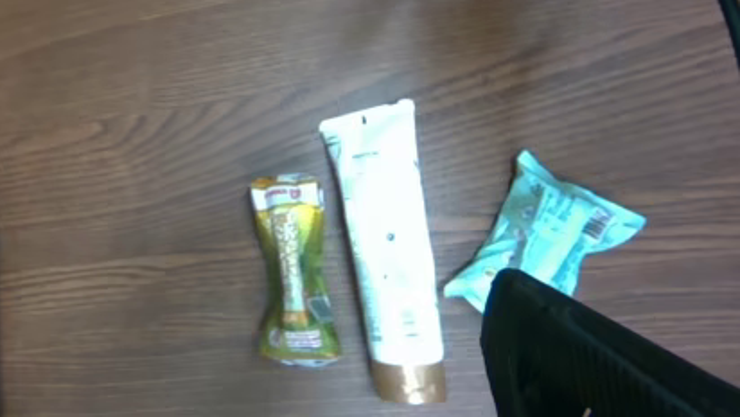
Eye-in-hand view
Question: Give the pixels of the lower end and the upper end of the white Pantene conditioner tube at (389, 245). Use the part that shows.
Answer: (417, 403) and (365, 105)

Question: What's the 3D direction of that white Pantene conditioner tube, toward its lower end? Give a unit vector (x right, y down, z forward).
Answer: [0.13, 0.98, -0.11]

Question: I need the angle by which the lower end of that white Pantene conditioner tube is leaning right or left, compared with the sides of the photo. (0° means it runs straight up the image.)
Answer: right by 10 degrees

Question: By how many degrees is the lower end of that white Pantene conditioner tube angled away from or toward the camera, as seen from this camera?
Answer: toward by 3 degrees

